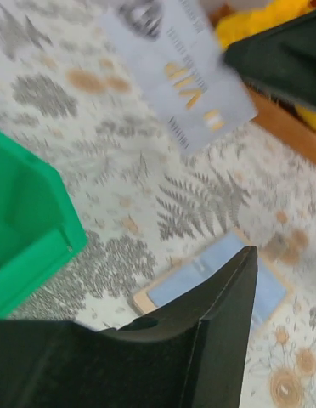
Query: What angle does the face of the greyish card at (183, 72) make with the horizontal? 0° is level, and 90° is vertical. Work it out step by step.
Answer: Normal (right, down, forward): (0.01, 0.15, -0.99)
Up: (0.37, -0.59, -0.72)
Result: 51 degrees
